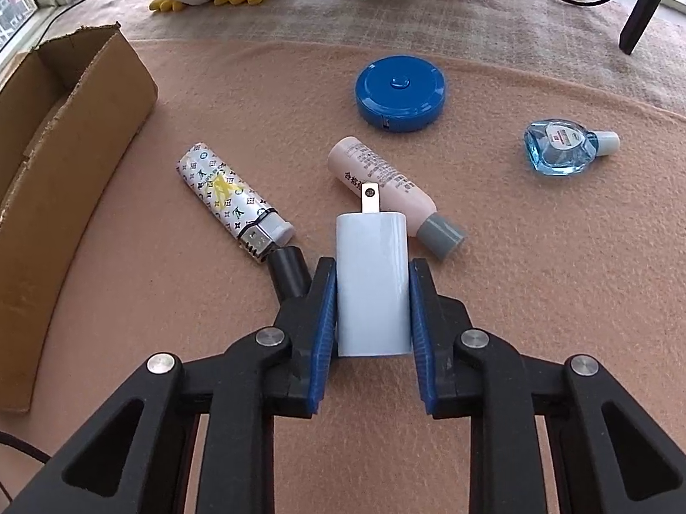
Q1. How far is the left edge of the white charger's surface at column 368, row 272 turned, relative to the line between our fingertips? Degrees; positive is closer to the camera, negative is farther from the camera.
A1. -2

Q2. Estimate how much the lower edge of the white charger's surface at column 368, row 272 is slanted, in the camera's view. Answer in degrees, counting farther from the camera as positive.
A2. -12

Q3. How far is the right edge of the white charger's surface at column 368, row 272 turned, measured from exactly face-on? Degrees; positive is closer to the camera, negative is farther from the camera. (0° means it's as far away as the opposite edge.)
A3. 2

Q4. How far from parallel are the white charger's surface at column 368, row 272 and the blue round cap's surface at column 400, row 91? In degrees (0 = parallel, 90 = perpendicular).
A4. 4 degrees

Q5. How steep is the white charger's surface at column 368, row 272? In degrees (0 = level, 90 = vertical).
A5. 5 degrees

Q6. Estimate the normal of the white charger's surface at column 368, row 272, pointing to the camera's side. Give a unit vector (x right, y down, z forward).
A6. x=-0.10, y=-0.26, z=-0.96

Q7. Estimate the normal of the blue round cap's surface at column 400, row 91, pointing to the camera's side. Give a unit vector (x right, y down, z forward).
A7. x=-0.17, y=-0.28, z=-0.94

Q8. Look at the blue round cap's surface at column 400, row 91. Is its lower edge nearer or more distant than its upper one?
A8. Nearer

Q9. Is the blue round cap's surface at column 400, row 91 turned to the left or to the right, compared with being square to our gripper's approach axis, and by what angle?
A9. To the left by 8 degrees

